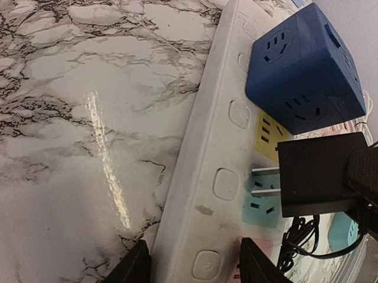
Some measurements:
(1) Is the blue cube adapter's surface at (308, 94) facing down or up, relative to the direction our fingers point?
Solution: Down.
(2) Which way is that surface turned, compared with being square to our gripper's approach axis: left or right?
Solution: Left.
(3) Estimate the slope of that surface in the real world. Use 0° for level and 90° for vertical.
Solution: 89°.
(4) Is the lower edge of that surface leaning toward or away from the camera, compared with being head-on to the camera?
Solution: Away.
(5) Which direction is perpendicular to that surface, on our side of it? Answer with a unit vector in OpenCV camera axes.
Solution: (-0.37, 0.84, -0.39)
